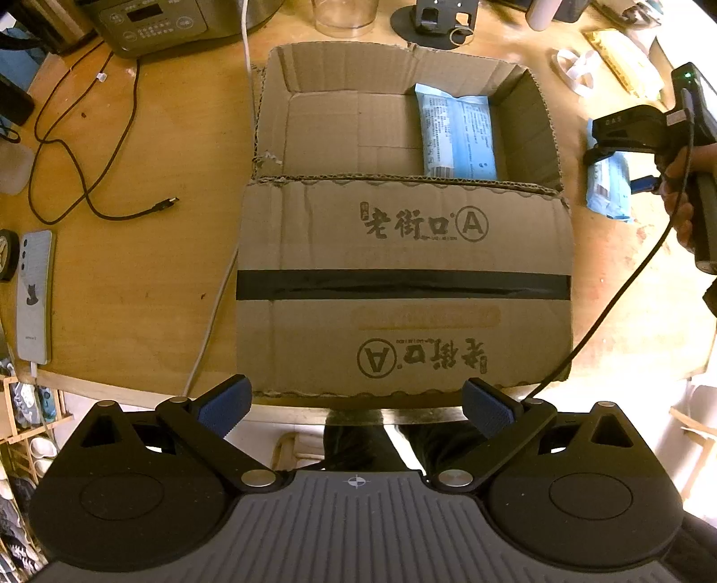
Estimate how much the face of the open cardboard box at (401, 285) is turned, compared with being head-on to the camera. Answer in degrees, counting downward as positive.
-5
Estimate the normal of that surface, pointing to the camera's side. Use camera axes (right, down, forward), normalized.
(0.05, -0.06, -1.00)
